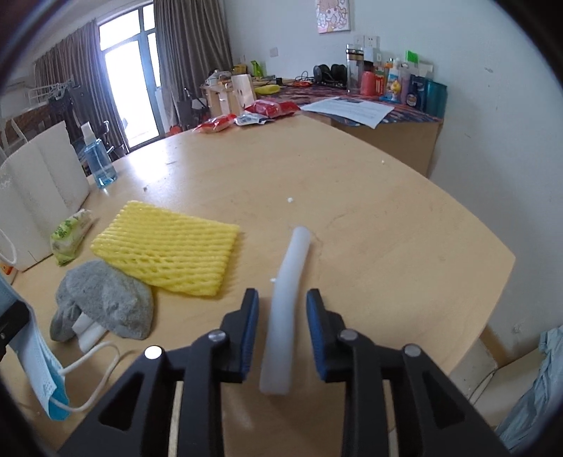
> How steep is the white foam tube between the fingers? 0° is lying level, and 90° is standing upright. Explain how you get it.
Ends: upper (x=297, y=225); lower (x=271, y=395)
Axis, lower to upper (right, down, forward): [0.15, -0.74, 0.65]
Up: [-0.07, -0.72, -0.69]
Result: 4 degrees
